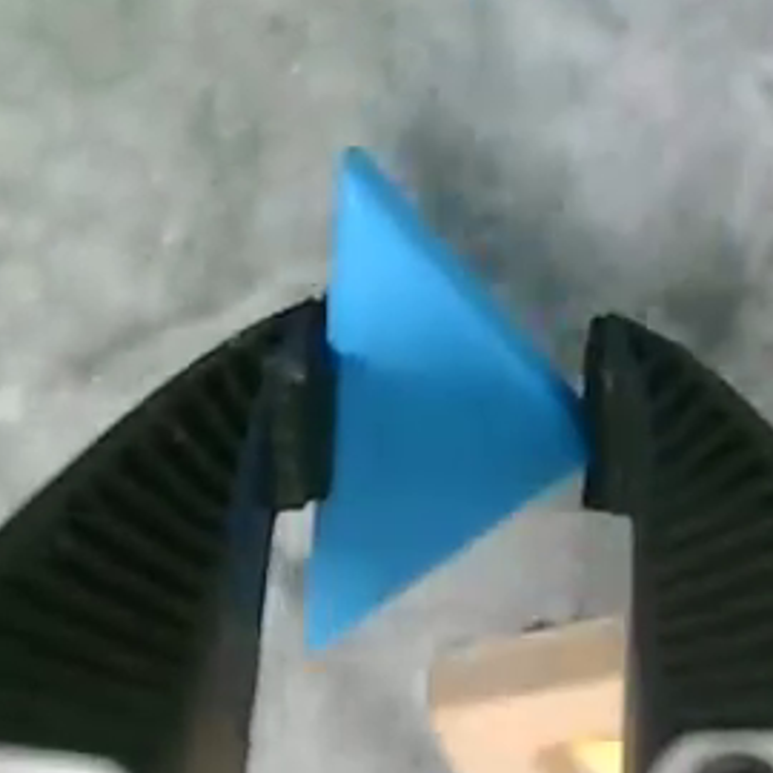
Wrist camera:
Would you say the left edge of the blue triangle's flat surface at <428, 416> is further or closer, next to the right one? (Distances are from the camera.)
further
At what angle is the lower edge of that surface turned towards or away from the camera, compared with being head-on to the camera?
away from the camera by 29 degrees
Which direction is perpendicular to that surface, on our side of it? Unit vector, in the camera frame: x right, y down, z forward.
x=-0.15, y=0.46, z=-0.88
